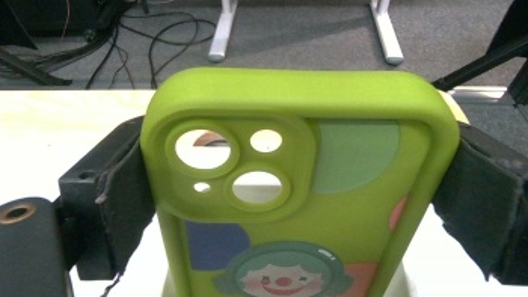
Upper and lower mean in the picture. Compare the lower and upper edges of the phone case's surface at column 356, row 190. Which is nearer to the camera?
Upper

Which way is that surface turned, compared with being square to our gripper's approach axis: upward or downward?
Down

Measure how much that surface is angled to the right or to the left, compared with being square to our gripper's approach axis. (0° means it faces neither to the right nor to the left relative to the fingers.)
1° right

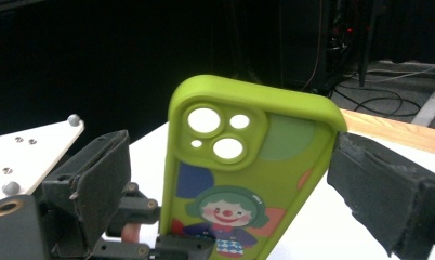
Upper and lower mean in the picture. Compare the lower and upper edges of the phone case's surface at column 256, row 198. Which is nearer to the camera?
Upper

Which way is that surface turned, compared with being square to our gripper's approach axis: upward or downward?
Down

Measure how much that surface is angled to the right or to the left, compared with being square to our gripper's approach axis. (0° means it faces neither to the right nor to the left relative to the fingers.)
7° left

